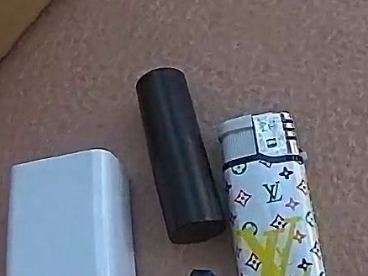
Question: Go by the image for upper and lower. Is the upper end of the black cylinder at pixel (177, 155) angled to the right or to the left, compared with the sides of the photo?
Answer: To the left.

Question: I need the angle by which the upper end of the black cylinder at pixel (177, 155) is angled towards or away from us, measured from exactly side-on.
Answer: Away from us by 27°.

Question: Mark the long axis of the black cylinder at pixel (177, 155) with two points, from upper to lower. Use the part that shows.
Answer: (155, 69) and (202, 241)

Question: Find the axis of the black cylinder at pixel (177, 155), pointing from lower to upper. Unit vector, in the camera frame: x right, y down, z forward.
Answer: (-0.24, -0.85, 0.46)

